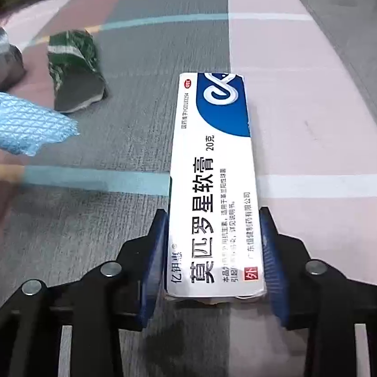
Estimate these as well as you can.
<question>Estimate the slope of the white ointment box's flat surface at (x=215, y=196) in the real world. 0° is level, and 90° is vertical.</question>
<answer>4°</answer>
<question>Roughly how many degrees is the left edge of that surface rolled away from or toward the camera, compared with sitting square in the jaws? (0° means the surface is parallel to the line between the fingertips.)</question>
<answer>0°</answer>
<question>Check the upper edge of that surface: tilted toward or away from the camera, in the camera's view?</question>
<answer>away from the camera</answer>
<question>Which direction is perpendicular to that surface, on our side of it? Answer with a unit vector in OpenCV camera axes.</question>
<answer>(-0.08, -0.46, -0.88)</answer>
